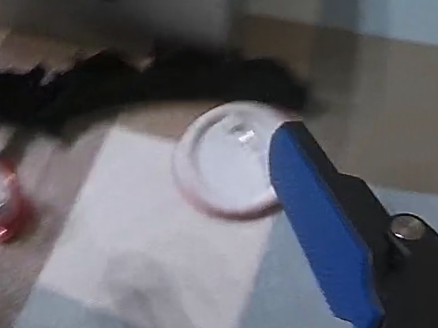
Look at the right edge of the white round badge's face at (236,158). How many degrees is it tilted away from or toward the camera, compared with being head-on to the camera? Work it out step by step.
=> Normal (right, down, forward): x=-0.08, y=-0.29, z=-0.95
Result: 3° toward.
